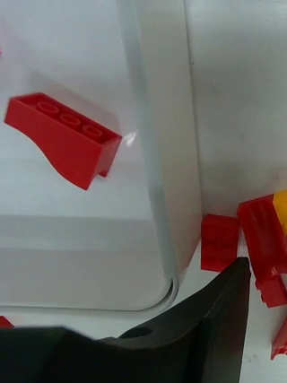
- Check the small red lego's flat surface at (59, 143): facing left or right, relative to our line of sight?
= left
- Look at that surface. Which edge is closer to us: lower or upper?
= upper
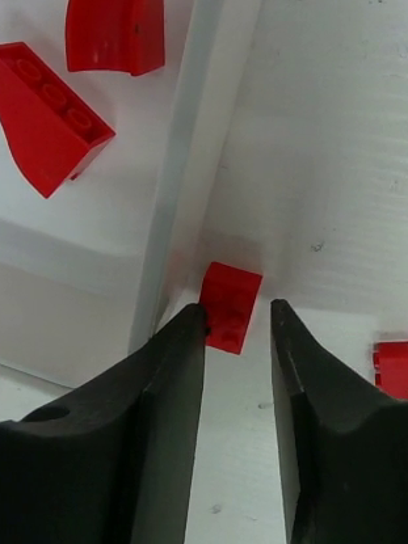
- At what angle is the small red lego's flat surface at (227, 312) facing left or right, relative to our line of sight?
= 8 deg left
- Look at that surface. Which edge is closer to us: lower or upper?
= upper
